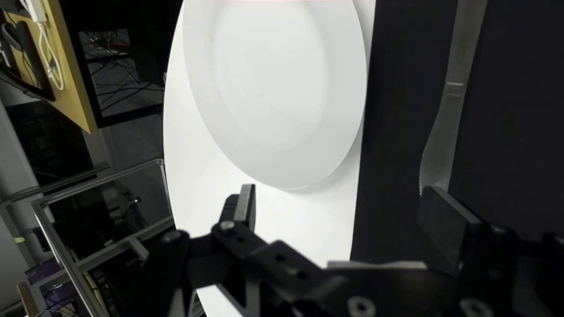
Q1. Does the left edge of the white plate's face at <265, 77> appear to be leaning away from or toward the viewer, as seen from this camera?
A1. Away from the viewer.

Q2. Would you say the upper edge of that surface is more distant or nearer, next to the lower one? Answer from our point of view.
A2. Nearer.

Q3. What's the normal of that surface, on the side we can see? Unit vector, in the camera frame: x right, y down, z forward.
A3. [-0.69, 0.32, -0.65]

